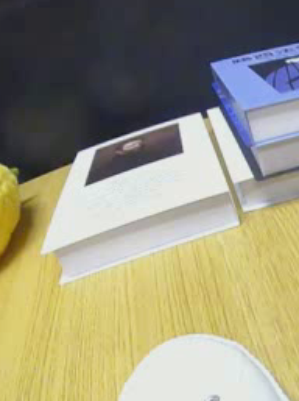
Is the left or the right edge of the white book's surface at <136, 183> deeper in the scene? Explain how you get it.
Normal (right, down, forward): (-0.35, -0.84, -0.41)
Result: left
